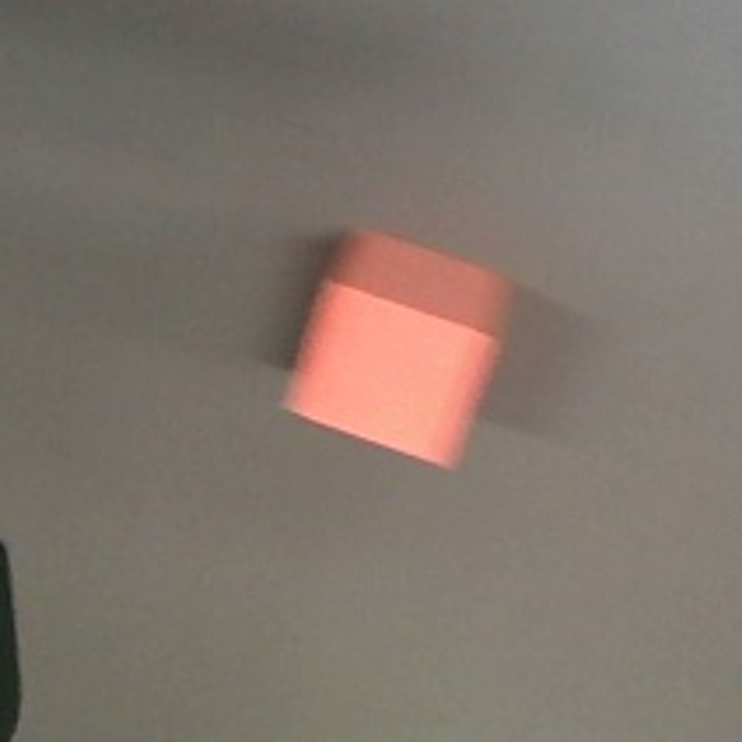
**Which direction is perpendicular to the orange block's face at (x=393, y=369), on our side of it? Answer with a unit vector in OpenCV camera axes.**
(-0.16, 0.45, -0.88)

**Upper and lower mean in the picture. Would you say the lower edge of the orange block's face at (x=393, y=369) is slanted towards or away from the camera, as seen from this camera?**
Away.

